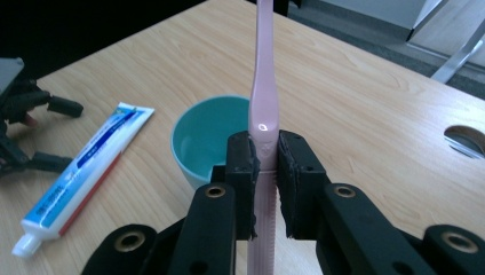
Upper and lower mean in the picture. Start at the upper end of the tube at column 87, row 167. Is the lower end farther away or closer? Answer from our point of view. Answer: Closer
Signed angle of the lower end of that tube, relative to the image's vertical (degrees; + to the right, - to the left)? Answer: -38
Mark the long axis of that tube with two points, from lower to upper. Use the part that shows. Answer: column 18, row 255 and column 140, row 100
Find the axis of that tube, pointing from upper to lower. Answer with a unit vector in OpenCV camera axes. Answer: x=-0.22, y=0.72, z=-0.65
